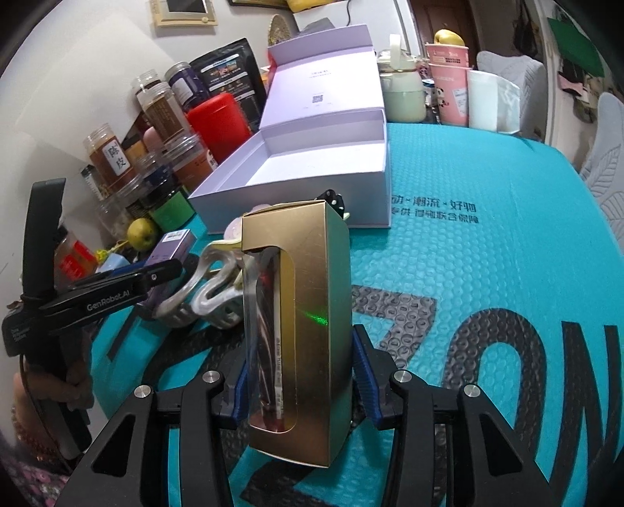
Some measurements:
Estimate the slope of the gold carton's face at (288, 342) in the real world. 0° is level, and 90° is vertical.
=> 31°
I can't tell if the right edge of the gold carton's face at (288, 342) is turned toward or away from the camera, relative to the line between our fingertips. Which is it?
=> Toward the camera
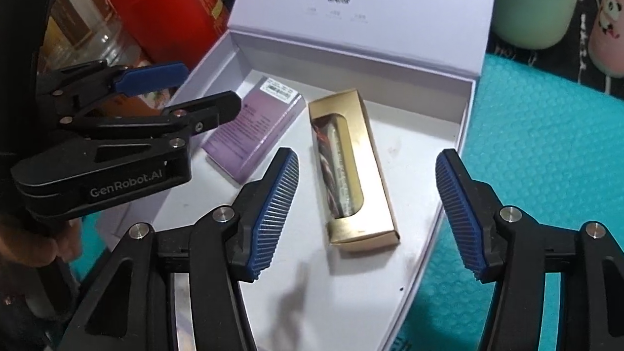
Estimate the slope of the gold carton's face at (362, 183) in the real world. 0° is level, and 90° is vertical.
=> 3°
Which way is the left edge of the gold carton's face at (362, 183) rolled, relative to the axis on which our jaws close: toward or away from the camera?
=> Away from the camera
